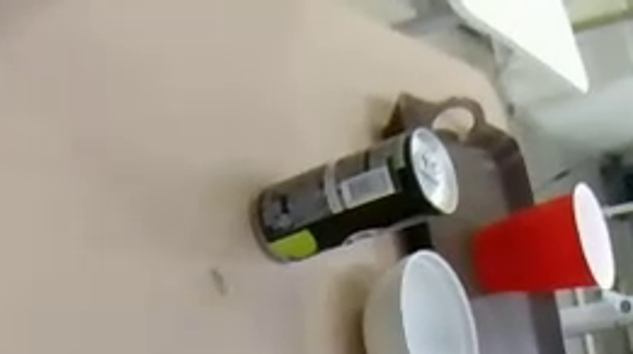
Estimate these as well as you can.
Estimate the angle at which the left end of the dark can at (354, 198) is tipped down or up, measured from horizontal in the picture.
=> down by 20 deg
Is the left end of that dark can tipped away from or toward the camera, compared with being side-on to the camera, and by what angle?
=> away by 24 deg
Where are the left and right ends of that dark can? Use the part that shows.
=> (256, 236) and (453, 164)
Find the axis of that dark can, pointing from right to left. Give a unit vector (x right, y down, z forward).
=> x=-0.84, y=0.35, z=0.43
